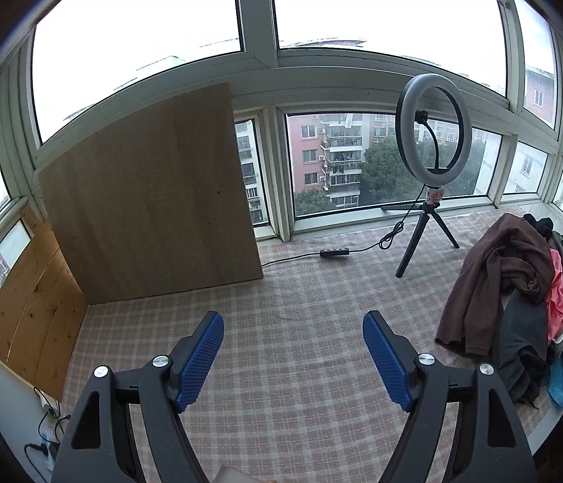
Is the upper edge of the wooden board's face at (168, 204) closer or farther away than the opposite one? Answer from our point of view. Closer
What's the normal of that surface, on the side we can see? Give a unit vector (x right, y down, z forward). [0.12, 0.44, -0.89]
